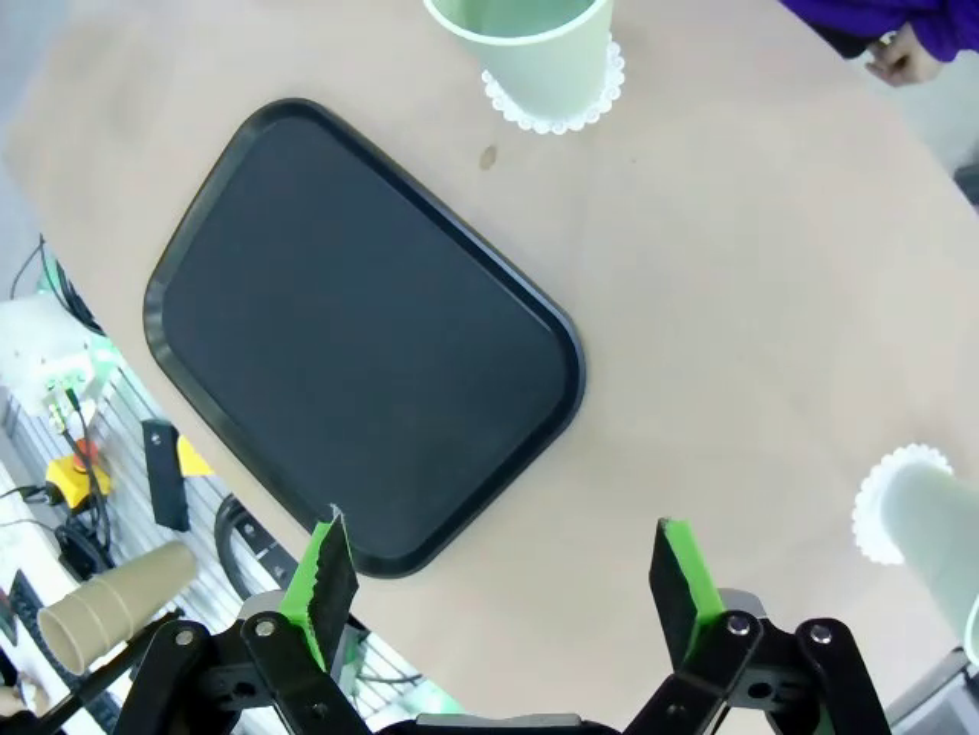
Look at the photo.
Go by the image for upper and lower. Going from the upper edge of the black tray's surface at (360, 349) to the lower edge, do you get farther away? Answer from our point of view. yes
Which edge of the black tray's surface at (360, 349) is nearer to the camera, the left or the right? right
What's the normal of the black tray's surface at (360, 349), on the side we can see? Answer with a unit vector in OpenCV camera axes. x=-0.22, y=0.15, z=-0.96
